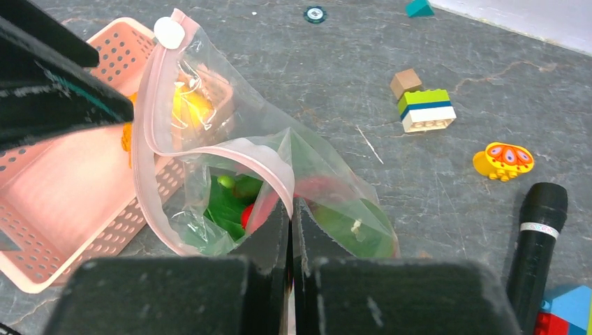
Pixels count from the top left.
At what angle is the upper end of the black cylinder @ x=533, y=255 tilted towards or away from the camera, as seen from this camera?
16° away from the camera.
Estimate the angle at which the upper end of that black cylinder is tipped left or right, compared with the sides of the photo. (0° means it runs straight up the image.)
13° right.
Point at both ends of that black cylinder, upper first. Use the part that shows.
x=550, y=182 and x=516, y=331
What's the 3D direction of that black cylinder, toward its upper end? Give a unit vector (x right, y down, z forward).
[0.42, -0.87, 0.26]
